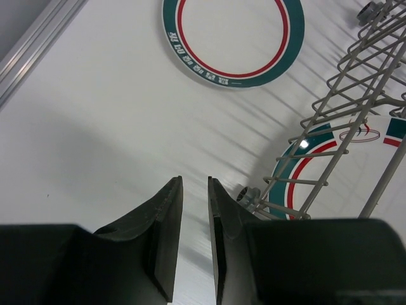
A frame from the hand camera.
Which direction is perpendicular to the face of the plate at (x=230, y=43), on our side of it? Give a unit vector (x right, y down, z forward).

x=0.14, y=-0.10, z=-0.99

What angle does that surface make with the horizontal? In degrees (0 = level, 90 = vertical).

1°

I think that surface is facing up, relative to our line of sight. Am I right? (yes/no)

Yes

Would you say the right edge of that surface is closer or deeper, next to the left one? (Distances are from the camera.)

Deeper

